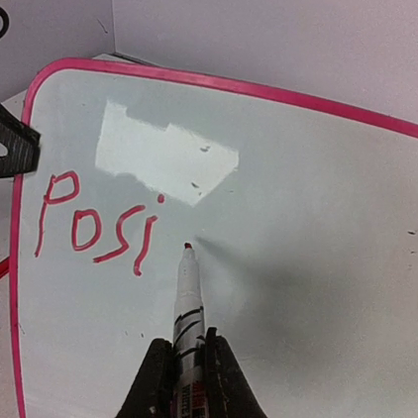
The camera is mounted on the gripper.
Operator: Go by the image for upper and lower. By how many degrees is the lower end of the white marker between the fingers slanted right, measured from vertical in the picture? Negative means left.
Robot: 0
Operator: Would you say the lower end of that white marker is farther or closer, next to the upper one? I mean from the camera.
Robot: closer
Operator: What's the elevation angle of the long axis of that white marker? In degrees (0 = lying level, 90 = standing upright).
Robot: 24 degrees
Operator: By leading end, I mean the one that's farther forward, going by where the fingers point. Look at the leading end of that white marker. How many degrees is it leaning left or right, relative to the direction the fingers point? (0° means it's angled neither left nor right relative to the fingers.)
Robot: 0 degrees
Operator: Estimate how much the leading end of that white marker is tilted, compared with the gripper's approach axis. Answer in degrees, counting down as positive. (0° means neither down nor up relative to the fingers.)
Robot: 7
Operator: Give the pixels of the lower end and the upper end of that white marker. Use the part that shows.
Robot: x=190, y=417 and x=189, y=243
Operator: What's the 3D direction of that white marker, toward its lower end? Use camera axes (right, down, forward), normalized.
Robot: (0.06, 0.41, -0.91)
